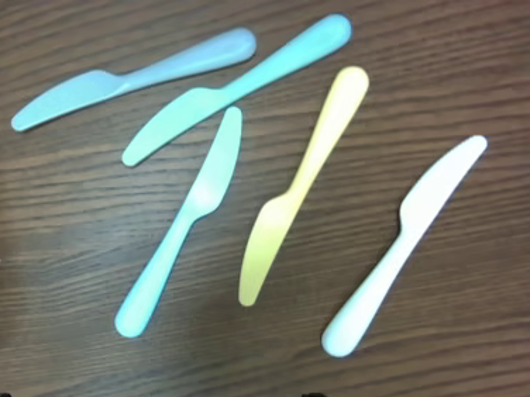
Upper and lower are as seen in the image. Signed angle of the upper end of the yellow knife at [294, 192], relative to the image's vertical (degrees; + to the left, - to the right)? -29
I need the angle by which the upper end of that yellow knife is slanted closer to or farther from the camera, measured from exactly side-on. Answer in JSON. {"direction": "farther", "degrees": 11}
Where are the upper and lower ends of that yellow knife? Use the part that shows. [362, 69] and [234, 300]
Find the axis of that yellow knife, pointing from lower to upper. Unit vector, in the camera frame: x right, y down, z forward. [0.46, -0.88, 0.13]
